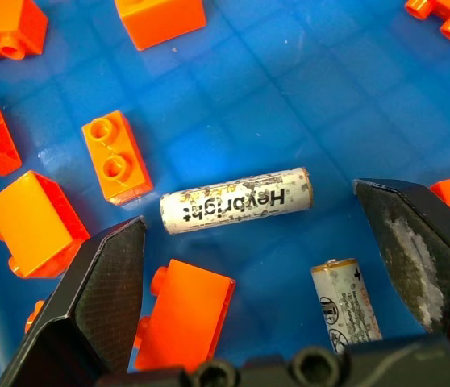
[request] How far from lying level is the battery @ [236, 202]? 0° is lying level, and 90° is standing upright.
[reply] 2°
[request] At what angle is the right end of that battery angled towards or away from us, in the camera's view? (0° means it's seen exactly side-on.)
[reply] 2° towards us
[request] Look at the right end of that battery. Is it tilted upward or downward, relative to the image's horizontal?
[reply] upward
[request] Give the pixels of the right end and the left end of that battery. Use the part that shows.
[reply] [311, 186] and [162, 218]
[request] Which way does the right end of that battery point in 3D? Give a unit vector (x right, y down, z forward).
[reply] x=0.98, y=-0.21, z=-0.06
